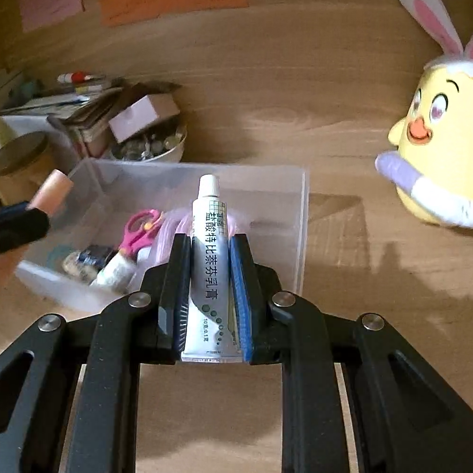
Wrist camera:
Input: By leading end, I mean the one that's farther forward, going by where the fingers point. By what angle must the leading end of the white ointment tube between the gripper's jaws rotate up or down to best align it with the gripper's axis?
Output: Turn it 35° down.
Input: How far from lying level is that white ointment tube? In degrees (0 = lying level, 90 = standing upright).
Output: 14°.
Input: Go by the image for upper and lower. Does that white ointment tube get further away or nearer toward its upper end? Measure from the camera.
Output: Further away.
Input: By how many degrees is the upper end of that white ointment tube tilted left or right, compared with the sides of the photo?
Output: 1° left.
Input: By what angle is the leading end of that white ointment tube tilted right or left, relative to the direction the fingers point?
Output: 1° left.
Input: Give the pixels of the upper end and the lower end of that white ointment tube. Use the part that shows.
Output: <207, 174> and <211, 362>
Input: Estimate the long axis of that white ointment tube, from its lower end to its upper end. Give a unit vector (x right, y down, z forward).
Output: x=-0.07, y=-0.89, z=0.46
